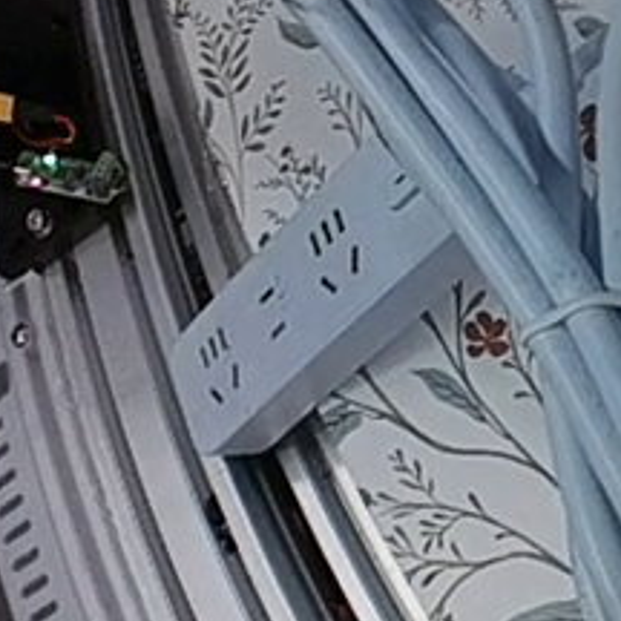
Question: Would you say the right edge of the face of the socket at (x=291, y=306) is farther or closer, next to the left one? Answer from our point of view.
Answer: closer

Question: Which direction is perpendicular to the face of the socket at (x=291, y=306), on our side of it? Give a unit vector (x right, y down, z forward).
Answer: (-0.73, -0.03, -0.69)

